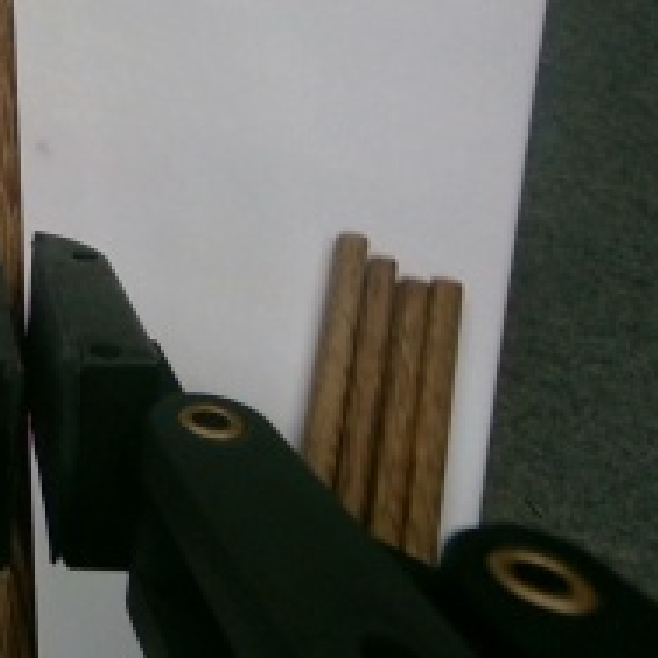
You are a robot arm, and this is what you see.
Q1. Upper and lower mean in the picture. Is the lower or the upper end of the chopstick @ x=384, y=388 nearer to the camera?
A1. the lower end

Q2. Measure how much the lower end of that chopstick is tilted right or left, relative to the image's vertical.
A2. 1 degree left

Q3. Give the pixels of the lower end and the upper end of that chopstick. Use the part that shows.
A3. x=382, y=553 and x=385, y=231

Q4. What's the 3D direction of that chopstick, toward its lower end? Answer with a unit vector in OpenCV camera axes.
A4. [-0.06, 0.88, -0.48]

